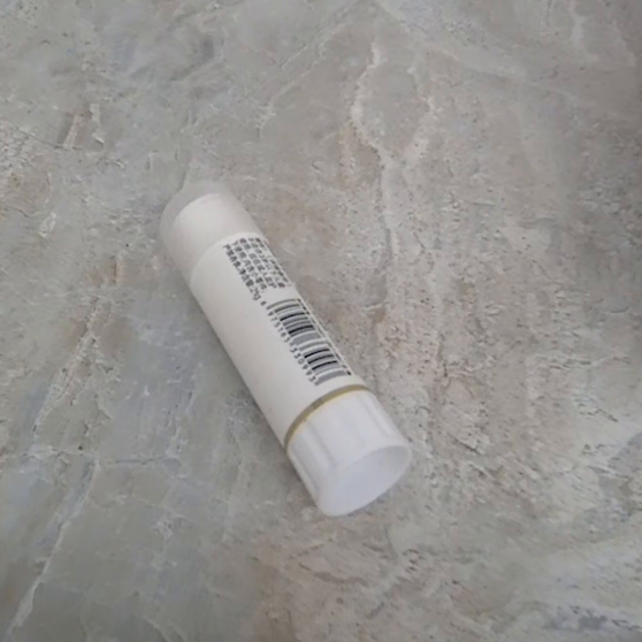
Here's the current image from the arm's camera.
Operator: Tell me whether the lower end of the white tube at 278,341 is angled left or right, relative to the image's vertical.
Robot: right
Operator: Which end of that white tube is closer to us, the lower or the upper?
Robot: lower
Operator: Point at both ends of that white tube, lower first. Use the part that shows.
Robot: 374,501 and 183,185
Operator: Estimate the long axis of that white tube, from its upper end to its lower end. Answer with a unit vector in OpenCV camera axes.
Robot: [0.49, 0.69, -0.53]
